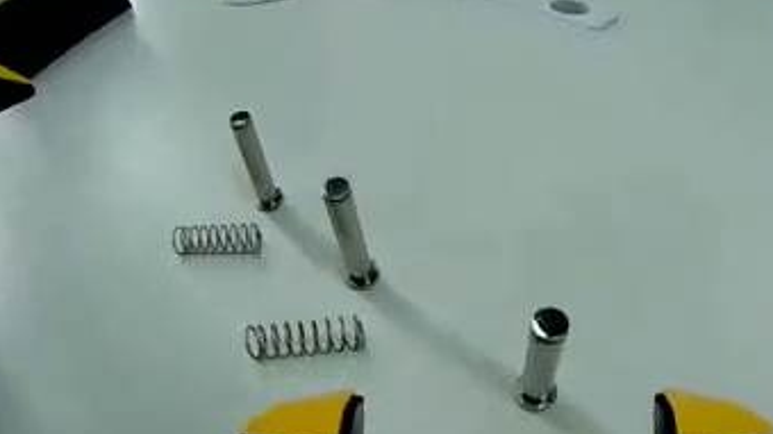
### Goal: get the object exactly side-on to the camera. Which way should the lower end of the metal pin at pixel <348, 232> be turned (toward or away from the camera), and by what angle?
Turn it toward the camera by 47 deg

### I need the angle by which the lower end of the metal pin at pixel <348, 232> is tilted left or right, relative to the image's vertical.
Right by 17 deg

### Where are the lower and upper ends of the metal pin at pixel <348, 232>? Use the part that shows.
<366, 287> and <332, 177>

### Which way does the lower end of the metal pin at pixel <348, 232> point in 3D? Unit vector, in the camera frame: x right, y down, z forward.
[0.15, 0.68, 0.72]

